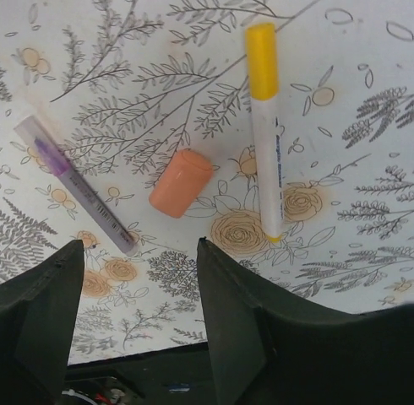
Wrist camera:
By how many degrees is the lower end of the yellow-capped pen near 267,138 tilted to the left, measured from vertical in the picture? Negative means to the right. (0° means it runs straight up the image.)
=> -4
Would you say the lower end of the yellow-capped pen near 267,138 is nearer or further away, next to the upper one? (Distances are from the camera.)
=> further away
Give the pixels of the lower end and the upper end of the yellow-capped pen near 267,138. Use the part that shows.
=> 273,241 and 259,24
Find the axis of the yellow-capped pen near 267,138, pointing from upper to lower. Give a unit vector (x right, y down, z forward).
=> [0.15, 0.80, 0.58]
